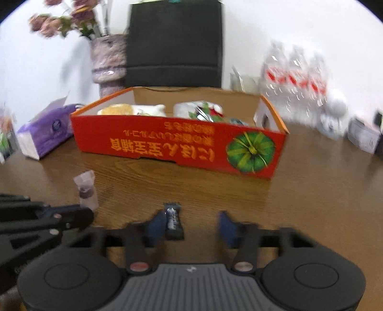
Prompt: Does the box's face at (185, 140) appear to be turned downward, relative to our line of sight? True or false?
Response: true

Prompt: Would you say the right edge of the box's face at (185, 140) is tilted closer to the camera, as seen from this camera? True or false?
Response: true

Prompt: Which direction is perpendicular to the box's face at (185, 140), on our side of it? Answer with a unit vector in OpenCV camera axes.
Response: x=-0.23, y=0.54, z=-0.81

